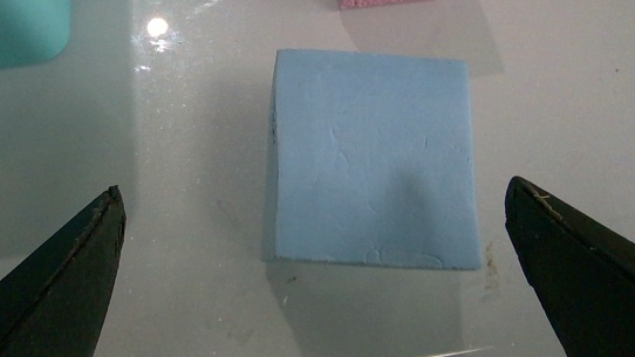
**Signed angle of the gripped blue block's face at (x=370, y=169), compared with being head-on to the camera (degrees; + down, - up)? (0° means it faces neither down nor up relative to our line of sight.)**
-13

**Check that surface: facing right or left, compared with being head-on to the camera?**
right

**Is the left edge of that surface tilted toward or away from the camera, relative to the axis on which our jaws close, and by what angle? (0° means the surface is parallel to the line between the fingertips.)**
0 degrees

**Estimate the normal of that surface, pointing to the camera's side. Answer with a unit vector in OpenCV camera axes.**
x=0.14, y=-0.20, z=-0.97

